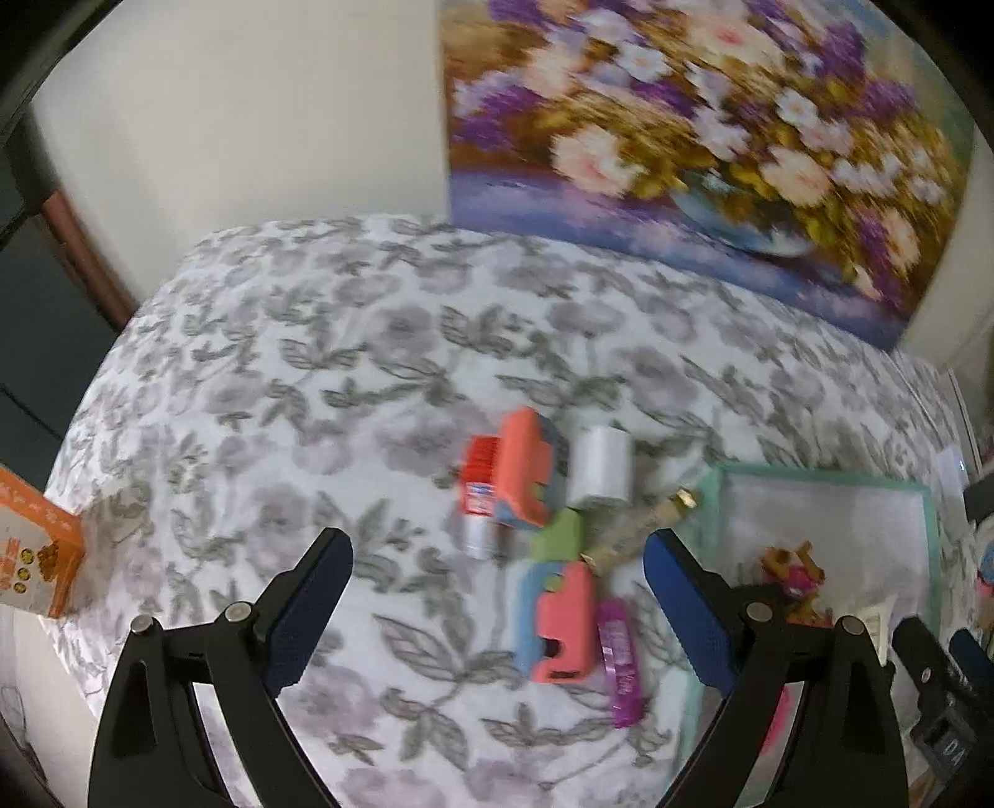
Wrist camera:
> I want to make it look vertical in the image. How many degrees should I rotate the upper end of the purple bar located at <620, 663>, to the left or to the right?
Turn it 10° to the right.
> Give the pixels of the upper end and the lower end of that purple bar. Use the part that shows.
<609, 599> and <630, 727>
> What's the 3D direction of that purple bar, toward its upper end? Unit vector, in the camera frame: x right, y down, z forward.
x=-0.15, y=-0.84, z=0.52
